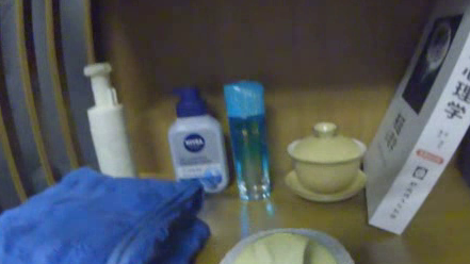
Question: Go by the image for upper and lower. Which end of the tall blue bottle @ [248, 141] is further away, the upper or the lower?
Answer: the lower end

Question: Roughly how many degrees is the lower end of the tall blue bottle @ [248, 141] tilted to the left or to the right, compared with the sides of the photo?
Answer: 6° to the right

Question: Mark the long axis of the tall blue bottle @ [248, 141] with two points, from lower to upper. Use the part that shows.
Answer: [255, 200] and [242, 81]

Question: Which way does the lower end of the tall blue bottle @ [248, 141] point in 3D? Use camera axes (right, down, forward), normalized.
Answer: [0.10, 0.94, 0.34]

